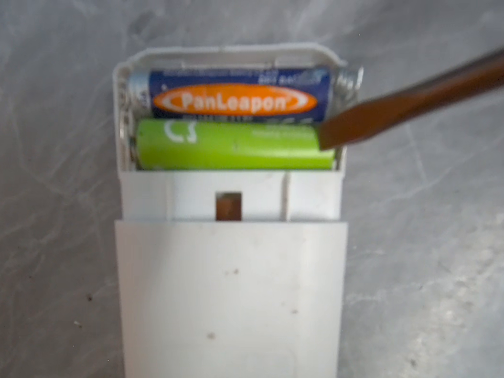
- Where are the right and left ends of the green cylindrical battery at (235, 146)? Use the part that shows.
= (335, 149) and (135, 144)
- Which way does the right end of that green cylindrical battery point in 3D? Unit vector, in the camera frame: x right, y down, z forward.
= [1.00, 0.03, 0.04]
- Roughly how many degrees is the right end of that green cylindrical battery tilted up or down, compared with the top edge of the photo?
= down by 1°
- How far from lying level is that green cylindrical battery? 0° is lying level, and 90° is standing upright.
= 10°
